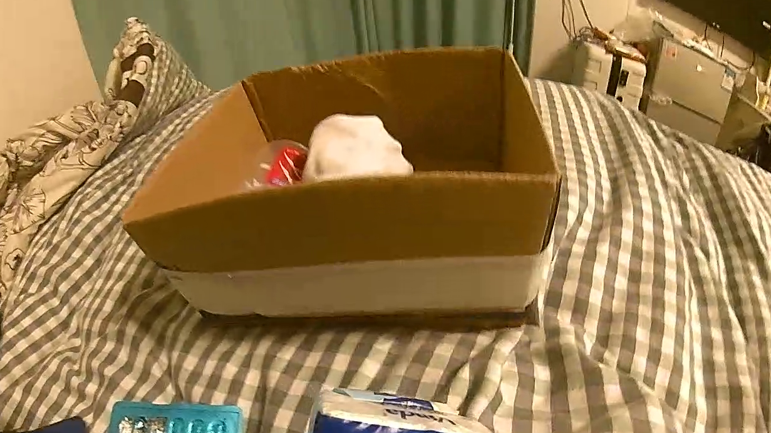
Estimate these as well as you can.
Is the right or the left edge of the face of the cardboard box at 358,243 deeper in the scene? left
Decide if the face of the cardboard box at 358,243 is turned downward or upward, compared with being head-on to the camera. down
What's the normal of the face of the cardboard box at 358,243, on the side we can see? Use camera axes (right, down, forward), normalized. (-0.10, 0.64, -0.76)
